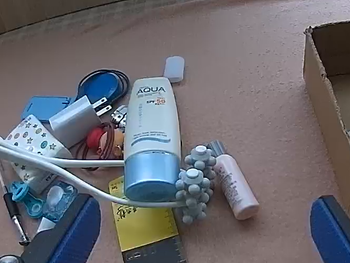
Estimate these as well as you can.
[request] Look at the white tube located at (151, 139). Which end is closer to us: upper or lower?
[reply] The lower end.
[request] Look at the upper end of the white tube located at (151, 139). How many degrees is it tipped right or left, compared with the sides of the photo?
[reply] Right by 1°.
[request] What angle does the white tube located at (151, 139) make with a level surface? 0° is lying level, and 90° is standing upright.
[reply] 8°.
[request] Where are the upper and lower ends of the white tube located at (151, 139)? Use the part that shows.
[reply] (153, 76) and (150, 201)
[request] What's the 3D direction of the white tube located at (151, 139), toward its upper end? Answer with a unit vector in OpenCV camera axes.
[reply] (-0.03, -0.71, 0.71)
